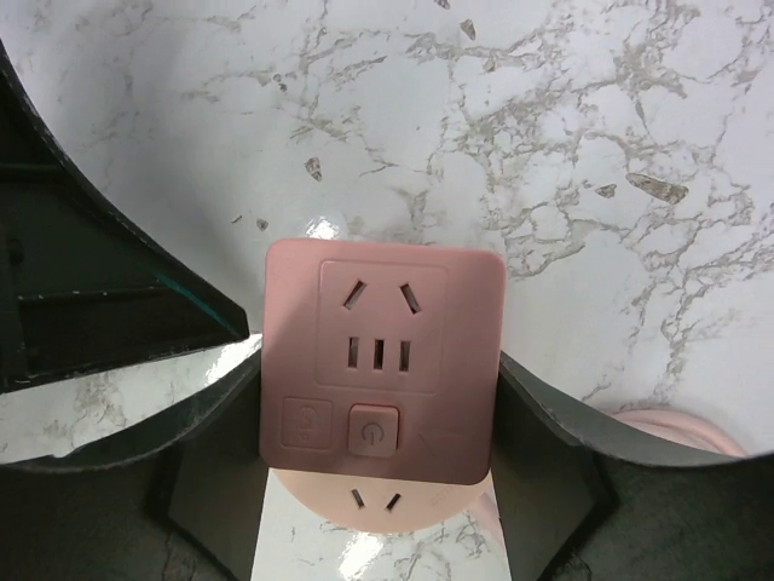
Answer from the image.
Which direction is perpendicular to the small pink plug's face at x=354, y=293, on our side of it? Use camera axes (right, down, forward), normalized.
x=-0.03, y=0.07, z=-1.00
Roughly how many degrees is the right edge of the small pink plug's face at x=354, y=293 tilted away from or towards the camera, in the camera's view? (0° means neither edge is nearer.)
Towards by 6°
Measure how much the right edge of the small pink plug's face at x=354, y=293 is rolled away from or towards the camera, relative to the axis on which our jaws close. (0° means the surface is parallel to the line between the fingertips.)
Towards by 2°
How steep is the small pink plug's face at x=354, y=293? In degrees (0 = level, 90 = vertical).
3°
